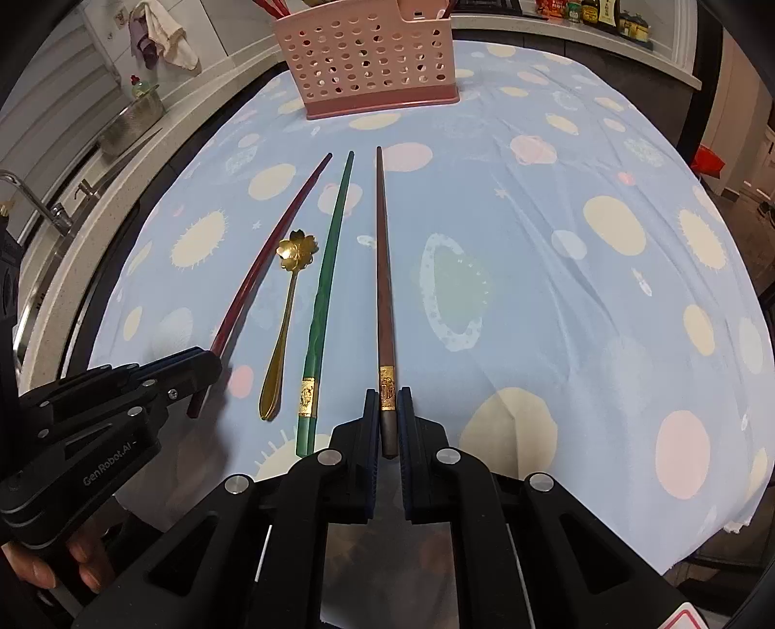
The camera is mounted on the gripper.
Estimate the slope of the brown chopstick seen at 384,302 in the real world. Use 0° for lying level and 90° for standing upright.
4°

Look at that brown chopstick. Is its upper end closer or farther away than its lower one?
Farther away

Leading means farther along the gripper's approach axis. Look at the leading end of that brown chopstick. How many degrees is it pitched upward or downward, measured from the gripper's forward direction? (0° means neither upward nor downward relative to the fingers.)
45° up

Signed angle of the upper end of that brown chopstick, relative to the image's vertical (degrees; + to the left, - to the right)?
2

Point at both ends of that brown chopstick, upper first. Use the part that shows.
379,146 and 390,459

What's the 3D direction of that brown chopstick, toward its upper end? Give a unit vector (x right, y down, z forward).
[-0.04, -0.85, 0.53]

